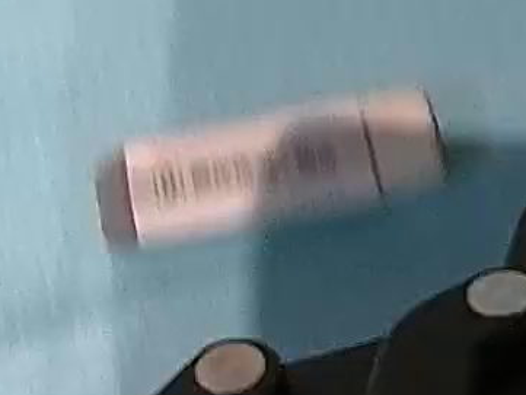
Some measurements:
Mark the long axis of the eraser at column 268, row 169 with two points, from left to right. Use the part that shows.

column 98, row 202 and column 440, row 130

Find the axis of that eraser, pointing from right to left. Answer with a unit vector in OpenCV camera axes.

x=-0.95, y=0.22, z=0.23

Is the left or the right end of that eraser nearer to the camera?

the right end

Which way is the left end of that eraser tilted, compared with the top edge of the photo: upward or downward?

downward

